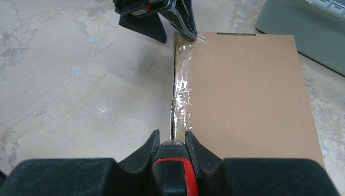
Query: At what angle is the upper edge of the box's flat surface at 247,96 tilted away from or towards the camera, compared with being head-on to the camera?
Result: Away by 21 deg
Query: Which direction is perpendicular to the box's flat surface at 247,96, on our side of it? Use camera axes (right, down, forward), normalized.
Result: x=-0.01, y=-0.34, z=-0.94
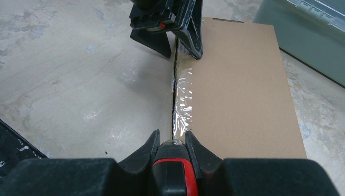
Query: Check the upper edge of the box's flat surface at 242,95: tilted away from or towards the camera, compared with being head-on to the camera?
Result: Away
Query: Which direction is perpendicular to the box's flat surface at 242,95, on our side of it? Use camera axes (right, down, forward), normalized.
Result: x=0.07, y=-0.44, z=-0.90
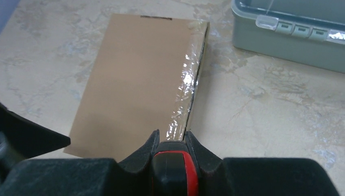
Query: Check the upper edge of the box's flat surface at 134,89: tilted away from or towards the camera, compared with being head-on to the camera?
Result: Away
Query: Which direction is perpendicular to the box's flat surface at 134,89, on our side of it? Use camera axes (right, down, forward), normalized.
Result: x=-0.17, y=-0.27, z=-0.95
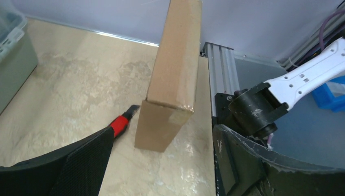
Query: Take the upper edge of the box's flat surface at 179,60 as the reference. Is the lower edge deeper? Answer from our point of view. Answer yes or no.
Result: No
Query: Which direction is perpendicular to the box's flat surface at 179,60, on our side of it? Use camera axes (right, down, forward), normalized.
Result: x=0.18, y=-0.48, z=-0.86
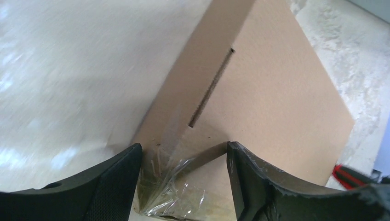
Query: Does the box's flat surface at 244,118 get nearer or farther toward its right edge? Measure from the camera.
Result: Farther
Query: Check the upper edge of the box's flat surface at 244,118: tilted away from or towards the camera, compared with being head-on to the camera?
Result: Towards
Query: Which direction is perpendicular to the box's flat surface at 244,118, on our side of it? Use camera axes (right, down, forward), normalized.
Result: x=0.53, y=0.18, z=-0.83
